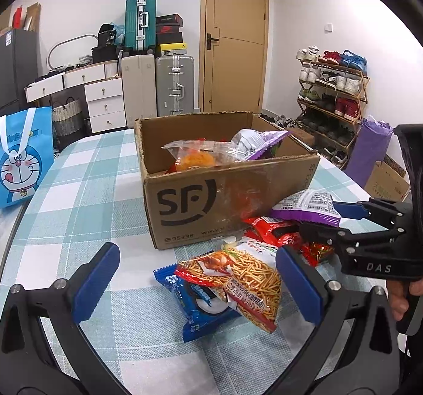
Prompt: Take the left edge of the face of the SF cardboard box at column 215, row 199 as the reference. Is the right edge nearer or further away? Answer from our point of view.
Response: Further away.

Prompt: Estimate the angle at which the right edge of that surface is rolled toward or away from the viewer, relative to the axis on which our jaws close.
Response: Away by 16 degrees.

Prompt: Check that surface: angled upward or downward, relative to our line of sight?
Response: Down.

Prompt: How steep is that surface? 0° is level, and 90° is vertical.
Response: 88 degrees.

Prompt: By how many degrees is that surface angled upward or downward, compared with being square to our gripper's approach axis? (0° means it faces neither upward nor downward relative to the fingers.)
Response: Down by 25 degrees.

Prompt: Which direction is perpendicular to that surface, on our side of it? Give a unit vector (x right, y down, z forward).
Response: [0.34, 0.65, -0.68]

